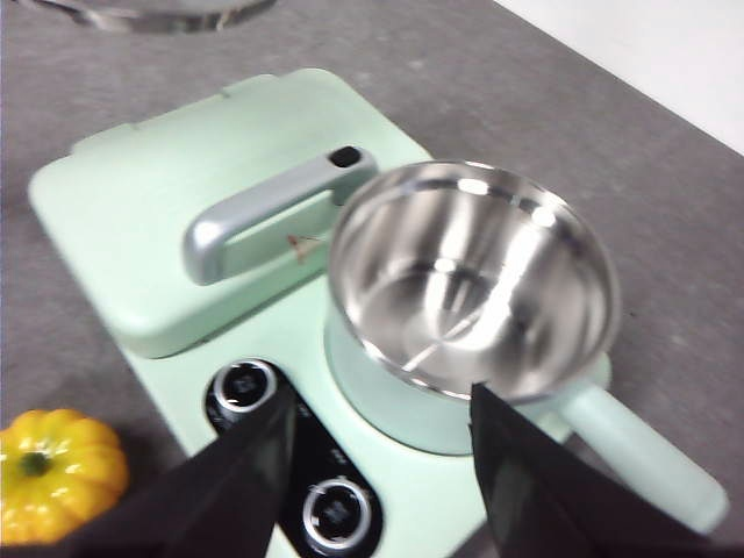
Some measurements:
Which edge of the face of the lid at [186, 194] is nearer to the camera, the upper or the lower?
the lower edge
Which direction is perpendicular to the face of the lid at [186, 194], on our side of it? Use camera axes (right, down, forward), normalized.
(0.08, -0.56, -0.82)
